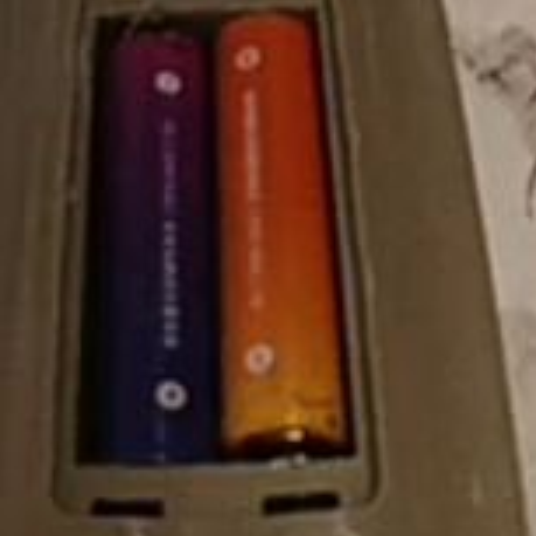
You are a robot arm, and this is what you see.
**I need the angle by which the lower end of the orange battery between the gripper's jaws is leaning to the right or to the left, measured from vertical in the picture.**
right by 3 deg

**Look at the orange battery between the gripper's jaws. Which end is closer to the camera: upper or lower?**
lower

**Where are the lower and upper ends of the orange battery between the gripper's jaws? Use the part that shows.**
(285,456) and (261,15)

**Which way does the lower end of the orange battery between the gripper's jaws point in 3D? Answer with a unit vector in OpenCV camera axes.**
[0.04, 0.86, -0.50]

